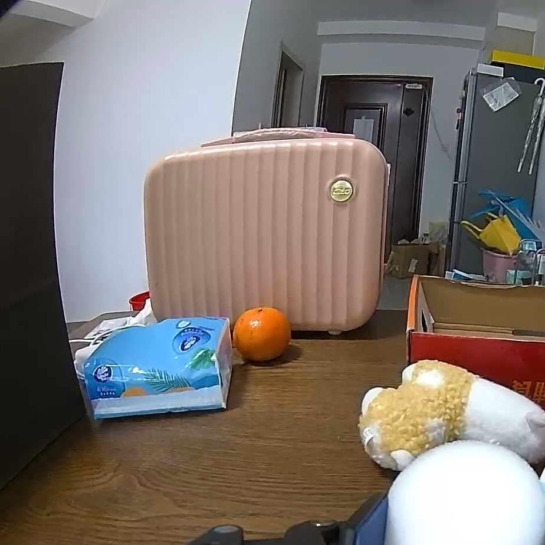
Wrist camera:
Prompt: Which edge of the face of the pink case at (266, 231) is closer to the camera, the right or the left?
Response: Right.

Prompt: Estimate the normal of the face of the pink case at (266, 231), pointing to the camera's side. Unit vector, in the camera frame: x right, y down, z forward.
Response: x=-0.25, y=0.19, z=-0.95

